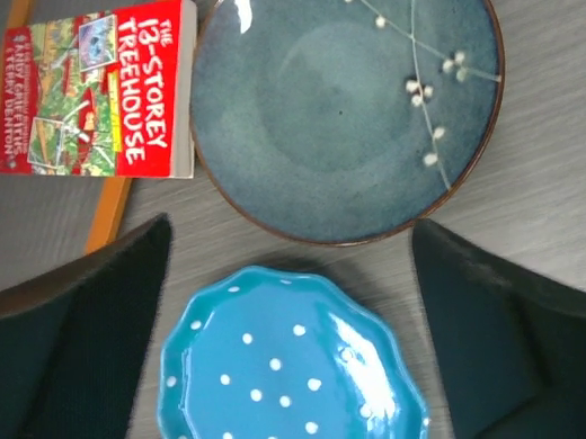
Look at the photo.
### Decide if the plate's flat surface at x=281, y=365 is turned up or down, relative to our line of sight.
Down.

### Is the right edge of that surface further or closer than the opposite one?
Closer.

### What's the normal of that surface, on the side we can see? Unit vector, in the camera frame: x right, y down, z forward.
(-0.39, 0.09, -0.92)

